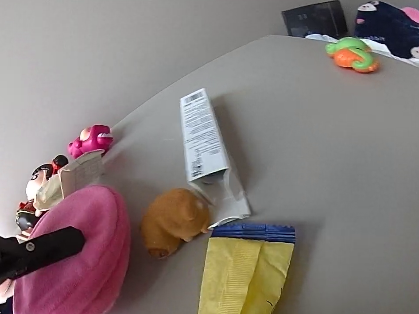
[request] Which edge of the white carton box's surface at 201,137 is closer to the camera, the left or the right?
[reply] the right edge
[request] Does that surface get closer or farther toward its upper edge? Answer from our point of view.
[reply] farther
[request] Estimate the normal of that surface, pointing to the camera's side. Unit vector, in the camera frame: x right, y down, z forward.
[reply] x=-0.41, y=-0.70, z=-0.58
